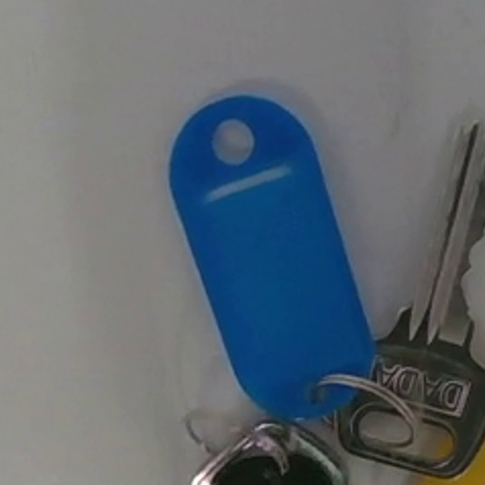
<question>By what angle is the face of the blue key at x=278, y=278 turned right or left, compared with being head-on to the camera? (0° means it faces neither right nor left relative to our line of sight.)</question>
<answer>5° left</answer>
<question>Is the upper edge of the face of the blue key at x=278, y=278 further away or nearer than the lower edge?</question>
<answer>nearer</answer>
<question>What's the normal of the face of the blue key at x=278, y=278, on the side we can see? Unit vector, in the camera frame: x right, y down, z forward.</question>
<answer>[-0.13, 0.17, -0.98]</answer>
